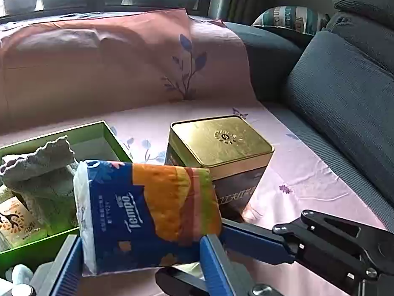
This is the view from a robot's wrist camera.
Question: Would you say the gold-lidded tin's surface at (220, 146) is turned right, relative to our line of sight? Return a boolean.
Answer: true

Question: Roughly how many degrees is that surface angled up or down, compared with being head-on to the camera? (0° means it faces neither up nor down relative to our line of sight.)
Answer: 54 degrees up

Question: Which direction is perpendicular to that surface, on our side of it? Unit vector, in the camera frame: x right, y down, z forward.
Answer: [0.21, -0.78, -0.59]

